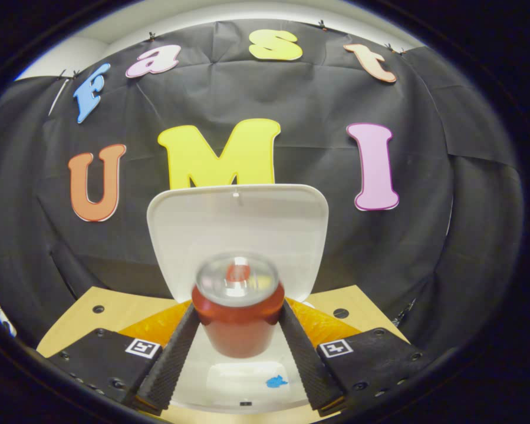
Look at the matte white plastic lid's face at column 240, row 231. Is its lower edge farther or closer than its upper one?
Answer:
Farther.
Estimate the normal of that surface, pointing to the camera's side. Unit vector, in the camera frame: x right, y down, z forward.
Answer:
[0.19, 0.31, -0.93]
